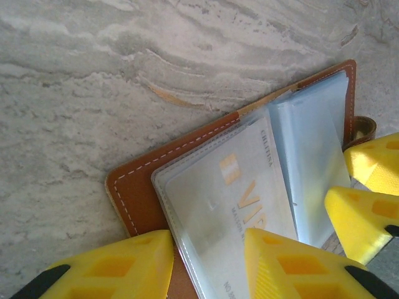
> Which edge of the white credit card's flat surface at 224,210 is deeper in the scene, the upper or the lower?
The lower edge
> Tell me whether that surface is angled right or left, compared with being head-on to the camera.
Right
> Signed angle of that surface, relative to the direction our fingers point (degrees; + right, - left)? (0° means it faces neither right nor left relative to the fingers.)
37
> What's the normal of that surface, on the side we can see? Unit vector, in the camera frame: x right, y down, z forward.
[0.57, 0.14, -0.81]
